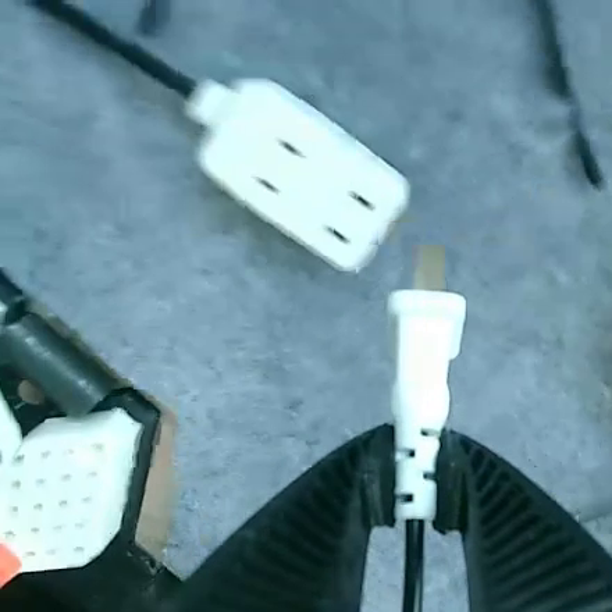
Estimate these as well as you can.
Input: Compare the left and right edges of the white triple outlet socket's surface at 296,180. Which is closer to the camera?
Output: The right edge.
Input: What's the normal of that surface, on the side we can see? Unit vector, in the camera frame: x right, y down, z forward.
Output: x=-0.23, y=0.31, z=-0.92
